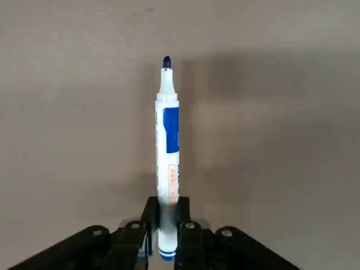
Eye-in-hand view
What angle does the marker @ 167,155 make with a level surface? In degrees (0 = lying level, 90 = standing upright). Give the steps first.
Ends: upper 166,56; lower 167,260
Axis, lower to upper (right, down, forward): (0.01, -0.98, -0.20)
Up: (0.00, 0.28, -0.96)
Result: 5 degrees
